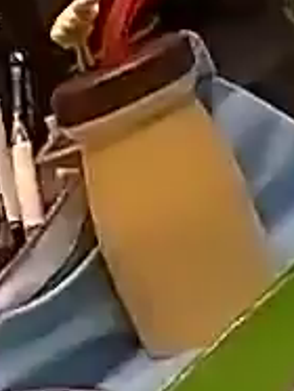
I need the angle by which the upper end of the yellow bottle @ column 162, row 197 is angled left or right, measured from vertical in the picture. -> left by 19°
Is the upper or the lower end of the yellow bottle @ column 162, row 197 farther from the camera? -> lower
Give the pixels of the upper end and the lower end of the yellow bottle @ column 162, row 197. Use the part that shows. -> column 115, row 55 and column 215, row 341
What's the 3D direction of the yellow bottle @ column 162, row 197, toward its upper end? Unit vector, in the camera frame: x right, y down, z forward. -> (-0.38, -0.91, -0.19)
